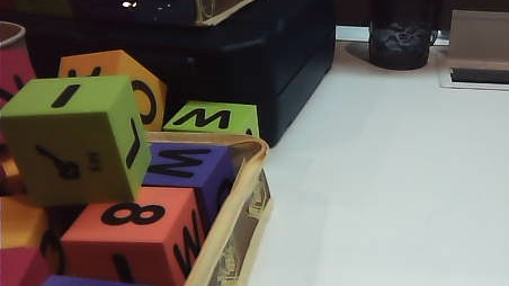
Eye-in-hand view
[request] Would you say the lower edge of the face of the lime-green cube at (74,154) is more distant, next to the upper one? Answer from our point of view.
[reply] Yes.
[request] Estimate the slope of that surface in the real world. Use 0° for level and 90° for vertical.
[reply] 90 deg.
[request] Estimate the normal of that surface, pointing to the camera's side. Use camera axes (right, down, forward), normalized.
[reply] [-0.03, 0.43, -0.90]
